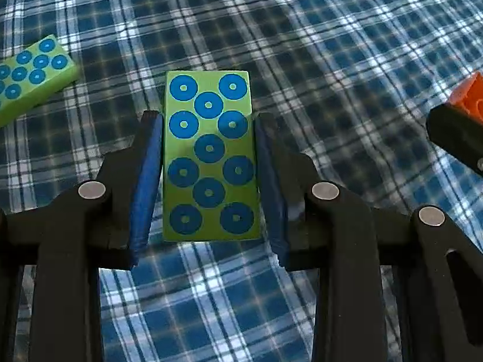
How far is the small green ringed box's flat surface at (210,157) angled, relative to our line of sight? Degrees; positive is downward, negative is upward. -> -11
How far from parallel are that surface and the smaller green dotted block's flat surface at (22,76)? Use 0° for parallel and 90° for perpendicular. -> 10°.
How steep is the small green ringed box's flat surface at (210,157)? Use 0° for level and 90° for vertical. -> 10°.
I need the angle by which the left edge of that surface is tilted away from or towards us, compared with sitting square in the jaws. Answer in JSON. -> {"direction": "towards", "degrees": 1}
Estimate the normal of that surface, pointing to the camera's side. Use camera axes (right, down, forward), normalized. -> x=0.12, y=-0.13, z=-0.98
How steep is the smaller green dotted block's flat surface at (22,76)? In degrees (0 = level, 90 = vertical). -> 0°.
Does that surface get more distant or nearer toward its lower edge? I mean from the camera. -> Nearer.
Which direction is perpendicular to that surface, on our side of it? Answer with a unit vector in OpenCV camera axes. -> x=0.16, y=-0.29, z=-0.94
